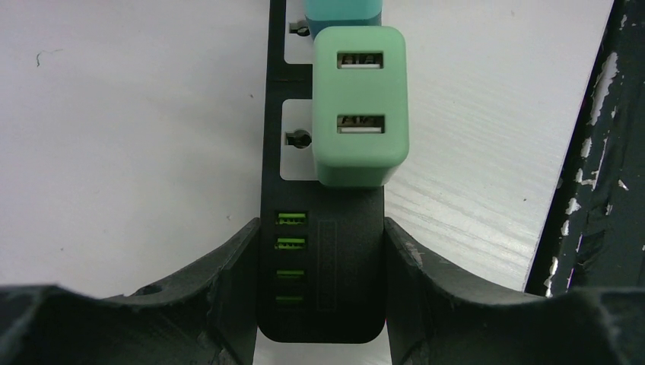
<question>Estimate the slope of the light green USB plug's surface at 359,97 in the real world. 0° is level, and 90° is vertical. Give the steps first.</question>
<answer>Normal (right, down, forward): (-0.06, -0.17, -0.98)
Up: (-0.06, -0.23, -0.97)
Result: 3 degrees.</answer>
